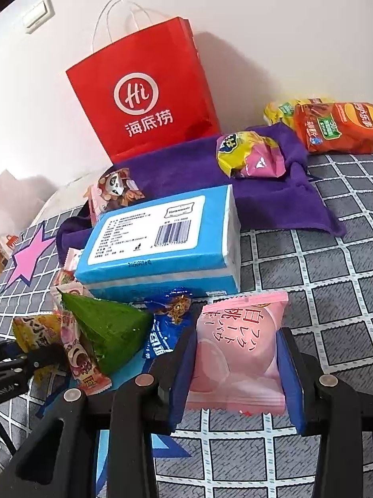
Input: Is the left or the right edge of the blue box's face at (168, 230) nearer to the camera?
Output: Right
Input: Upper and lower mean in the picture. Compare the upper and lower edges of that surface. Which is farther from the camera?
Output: Upper
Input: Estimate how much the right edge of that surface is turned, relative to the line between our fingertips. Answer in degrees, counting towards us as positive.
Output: 12
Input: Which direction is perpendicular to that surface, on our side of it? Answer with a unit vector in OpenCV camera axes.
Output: x=-0.36, y=-0.62, z=-0.69
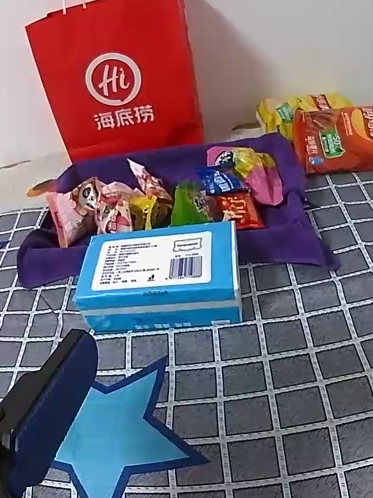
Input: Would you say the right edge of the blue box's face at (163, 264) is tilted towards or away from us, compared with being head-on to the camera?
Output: Towards
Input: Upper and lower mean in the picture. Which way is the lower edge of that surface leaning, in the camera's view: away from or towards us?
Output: Towards
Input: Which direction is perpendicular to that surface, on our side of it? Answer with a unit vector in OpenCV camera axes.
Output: x=-0.19, y=-0.67, z=-0.71
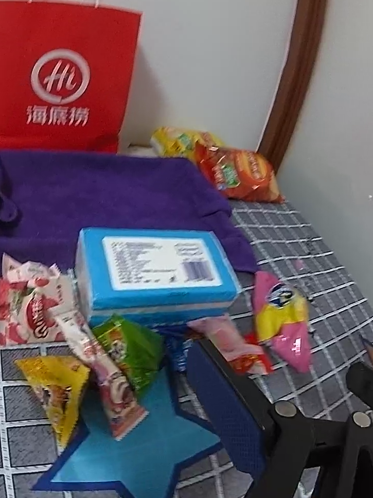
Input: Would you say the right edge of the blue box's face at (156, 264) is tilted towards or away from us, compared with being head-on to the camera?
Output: Away
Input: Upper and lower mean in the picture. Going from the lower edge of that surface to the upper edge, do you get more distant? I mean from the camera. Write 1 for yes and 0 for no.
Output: 1
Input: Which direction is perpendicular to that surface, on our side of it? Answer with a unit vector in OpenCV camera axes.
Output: x=0.36, y=-0.67, z=-0.65
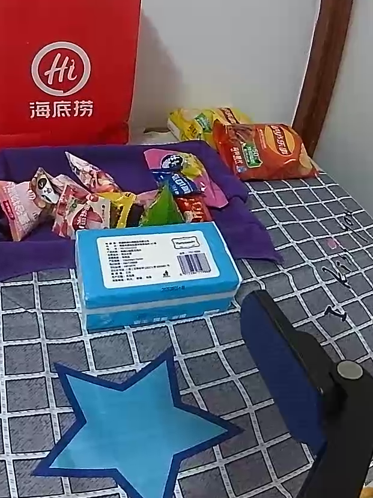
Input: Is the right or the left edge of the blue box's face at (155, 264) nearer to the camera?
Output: Left
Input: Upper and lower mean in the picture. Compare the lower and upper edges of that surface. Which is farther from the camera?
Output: Upper
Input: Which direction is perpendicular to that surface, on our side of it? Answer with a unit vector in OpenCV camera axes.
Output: x=0.20, y=-0.66, z=-0.72
